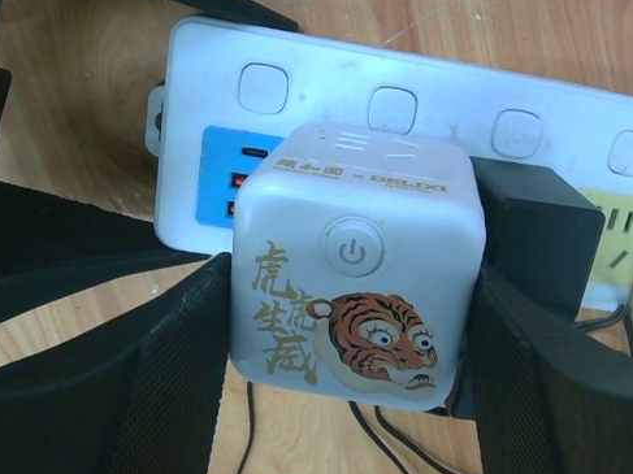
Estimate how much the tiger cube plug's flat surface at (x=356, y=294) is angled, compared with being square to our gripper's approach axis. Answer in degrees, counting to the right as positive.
-4
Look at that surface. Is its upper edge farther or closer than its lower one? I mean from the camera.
closer
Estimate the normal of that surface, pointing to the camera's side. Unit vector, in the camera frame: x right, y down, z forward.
x=-0.16, y=0.35, z=-0.92
